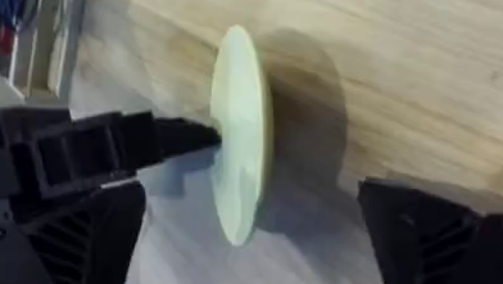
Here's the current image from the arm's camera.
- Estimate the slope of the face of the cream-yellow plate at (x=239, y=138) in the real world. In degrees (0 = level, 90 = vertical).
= 30°.
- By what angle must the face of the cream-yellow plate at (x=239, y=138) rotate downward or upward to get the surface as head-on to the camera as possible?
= Turn it 3° down.
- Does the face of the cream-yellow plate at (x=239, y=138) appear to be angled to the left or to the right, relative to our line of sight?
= Left.
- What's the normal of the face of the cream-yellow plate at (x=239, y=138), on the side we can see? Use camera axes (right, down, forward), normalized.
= x=-0.97, y=-0.01, z=-0.26
